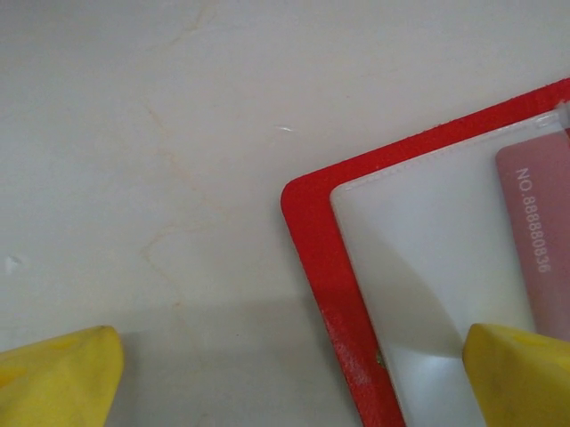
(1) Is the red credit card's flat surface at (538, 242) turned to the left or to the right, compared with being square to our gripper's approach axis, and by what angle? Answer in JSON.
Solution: {"direction": "left", "degrees": 19}
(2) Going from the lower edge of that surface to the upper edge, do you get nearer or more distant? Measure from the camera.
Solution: Nearer.
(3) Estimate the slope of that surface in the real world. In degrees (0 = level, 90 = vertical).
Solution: 17°.
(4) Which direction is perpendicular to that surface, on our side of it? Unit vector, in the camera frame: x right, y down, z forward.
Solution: x=-0.32, y=0.15, z=-0.93
